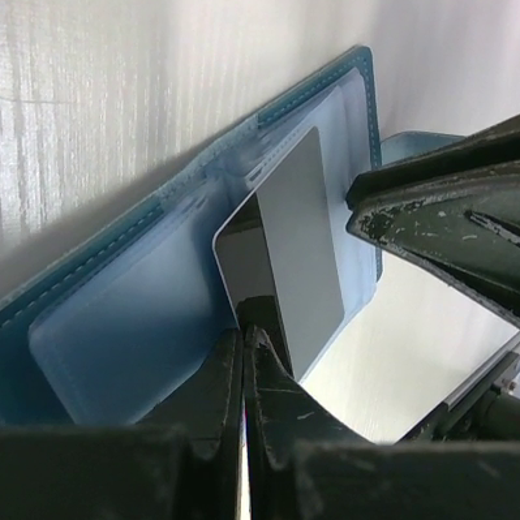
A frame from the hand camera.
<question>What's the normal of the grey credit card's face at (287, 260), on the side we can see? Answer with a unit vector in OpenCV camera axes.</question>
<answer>(0.78, 0.24, -0.58)</answer>
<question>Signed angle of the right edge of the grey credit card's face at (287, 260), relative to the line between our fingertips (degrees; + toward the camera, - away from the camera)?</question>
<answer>-50</answer>
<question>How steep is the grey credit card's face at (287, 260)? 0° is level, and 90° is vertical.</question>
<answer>4°</answer>
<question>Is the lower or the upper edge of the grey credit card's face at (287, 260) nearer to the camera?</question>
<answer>upper</answer>
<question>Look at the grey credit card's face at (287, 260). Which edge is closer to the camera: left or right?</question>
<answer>left</answer>
